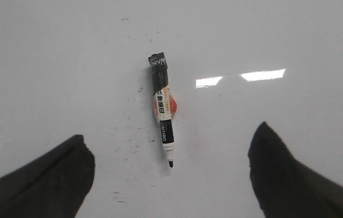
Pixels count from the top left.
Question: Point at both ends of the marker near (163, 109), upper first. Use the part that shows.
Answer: (156, 53) and (171, 167)

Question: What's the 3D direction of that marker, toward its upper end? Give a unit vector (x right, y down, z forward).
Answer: (-0.13, -0.99, -0.02)

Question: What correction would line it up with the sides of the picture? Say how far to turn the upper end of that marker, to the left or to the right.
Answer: turn it to the right by 7°

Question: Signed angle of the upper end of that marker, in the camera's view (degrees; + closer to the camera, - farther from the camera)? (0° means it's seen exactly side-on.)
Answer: 1

